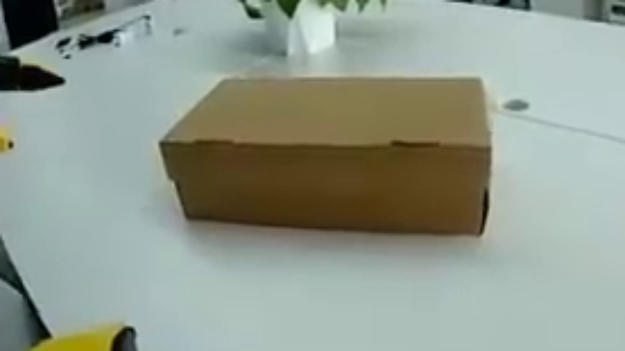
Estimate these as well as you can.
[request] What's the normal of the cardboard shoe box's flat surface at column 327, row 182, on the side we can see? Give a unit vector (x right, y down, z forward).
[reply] (-0.25, 0.56, -0.79)
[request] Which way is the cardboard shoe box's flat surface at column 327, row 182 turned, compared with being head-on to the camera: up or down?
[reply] Down.
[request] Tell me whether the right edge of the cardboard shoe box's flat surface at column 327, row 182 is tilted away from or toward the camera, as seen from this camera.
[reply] Toward.
